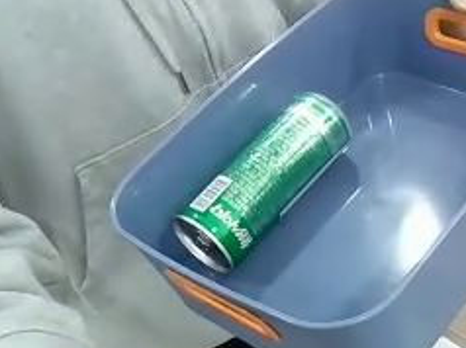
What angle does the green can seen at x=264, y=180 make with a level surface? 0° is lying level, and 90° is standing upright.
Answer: 1 degree.
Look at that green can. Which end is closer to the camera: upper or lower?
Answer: The lower end.
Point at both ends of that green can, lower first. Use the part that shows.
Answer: x=196, y=258 and x=335, y=104
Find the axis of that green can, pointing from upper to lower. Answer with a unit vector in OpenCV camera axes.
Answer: x=-0.62, y=0.69, z=-0.39
